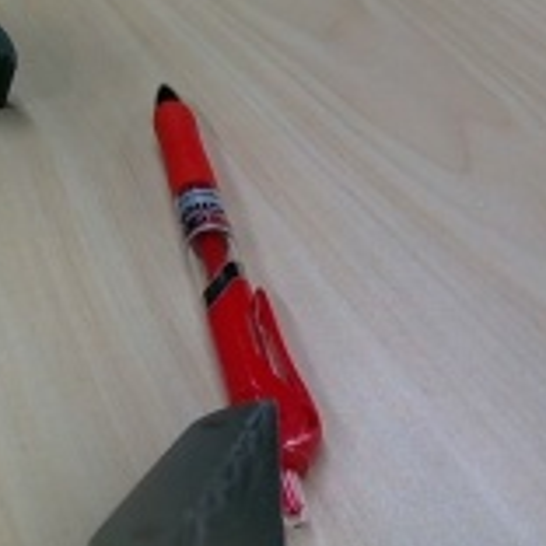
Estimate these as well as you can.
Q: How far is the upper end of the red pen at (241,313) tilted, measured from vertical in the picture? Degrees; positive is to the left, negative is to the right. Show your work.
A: Ends: upper (148,90); lower (324,513)
Result: 23
